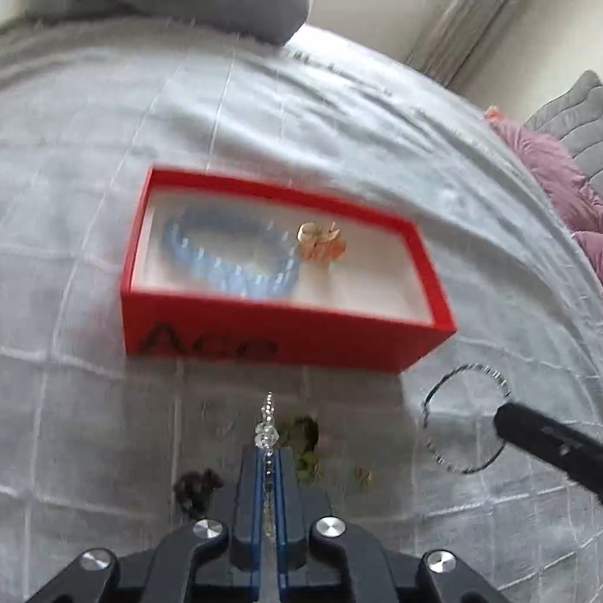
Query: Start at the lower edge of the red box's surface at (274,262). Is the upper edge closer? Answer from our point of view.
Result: no
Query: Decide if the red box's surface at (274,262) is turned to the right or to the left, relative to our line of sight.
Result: to the right
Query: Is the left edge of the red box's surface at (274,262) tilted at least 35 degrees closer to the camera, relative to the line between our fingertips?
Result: no
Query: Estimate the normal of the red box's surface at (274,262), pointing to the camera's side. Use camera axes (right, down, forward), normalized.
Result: [0.39, -0.50, -0.77]
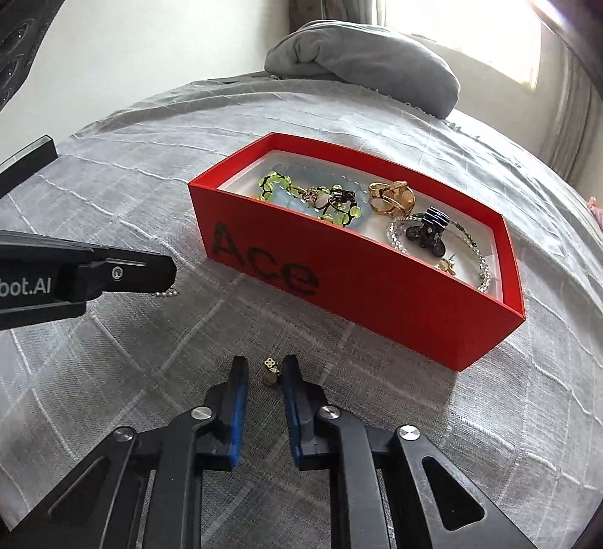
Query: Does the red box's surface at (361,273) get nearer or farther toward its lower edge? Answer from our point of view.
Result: farther
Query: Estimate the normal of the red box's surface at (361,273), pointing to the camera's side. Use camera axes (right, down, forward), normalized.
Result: [-0.44, 0.66, -0.61]
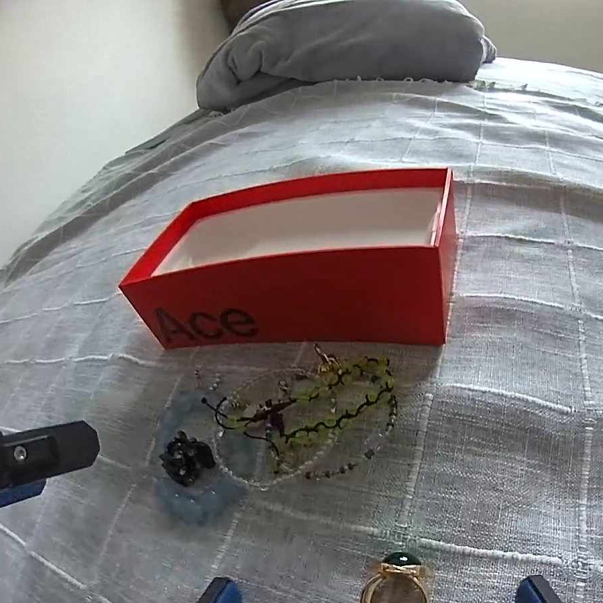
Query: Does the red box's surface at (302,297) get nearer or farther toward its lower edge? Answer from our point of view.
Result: farther
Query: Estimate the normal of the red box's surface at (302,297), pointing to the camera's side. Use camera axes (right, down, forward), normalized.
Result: [-0.29, 0.66, -0.69]
